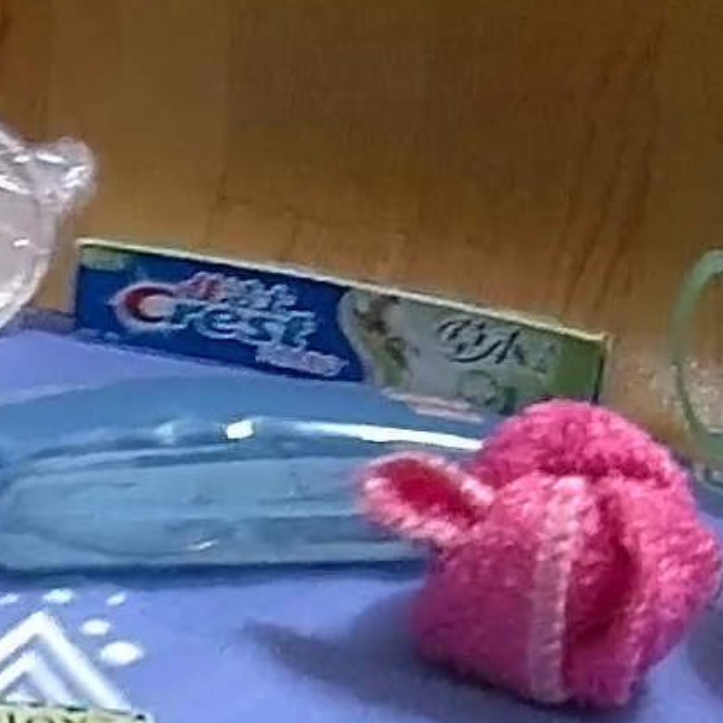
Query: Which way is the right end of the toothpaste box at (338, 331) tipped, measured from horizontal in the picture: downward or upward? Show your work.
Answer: Ends: right (601, 385); left (72, 289)
Result: downward
